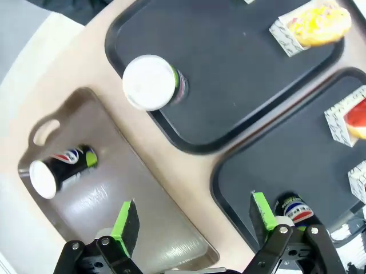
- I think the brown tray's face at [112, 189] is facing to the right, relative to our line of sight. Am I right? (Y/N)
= N
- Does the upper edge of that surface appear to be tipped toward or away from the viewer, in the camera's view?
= toward
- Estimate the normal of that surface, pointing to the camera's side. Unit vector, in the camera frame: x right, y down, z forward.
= (-0.13, 0.18, -0.97)
